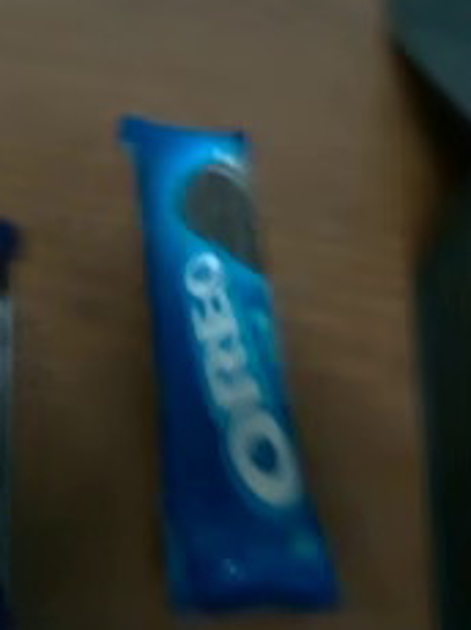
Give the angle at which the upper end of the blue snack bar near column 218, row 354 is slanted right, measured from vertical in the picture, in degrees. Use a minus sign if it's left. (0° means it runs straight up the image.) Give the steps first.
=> Ends: upper column 189, row 109; lower column 249, row 620
Result: -7
